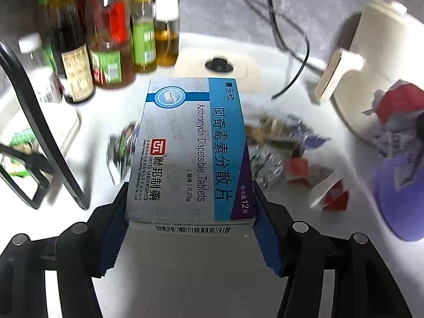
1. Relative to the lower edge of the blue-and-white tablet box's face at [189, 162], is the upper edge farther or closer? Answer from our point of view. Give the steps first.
Normal (right, down, forward): (0.06, -0.51, -0.86)
Result: farther
